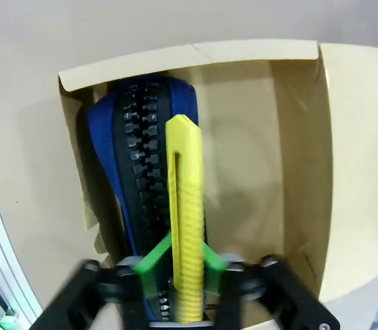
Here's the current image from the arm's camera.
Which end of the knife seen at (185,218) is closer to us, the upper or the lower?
upper
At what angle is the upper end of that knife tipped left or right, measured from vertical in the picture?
left by 2°
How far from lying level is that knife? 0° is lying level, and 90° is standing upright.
4°
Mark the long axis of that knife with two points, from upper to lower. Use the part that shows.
(182,114) and (188,322)
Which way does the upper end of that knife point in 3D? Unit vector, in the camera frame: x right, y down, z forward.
x=-0.03, y=-0.99, z=-0.13
